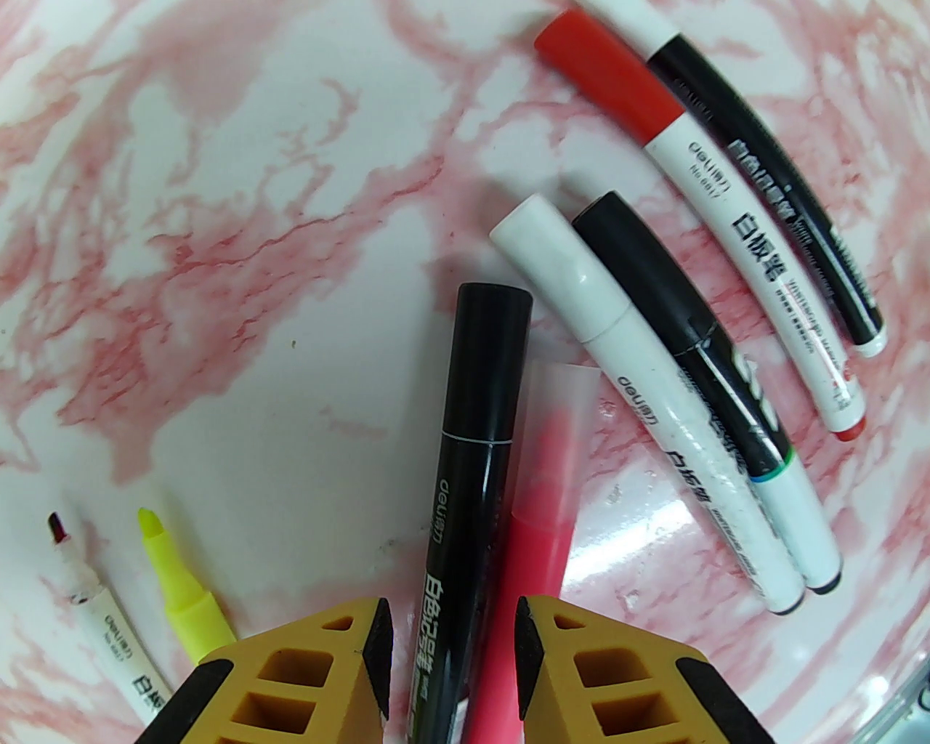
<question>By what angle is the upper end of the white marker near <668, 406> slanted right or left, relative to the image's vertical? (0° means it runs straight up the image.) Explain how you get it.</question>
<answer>Ends: upper <514, 210>; lower <790, 611>
Result: 35° left</answer>
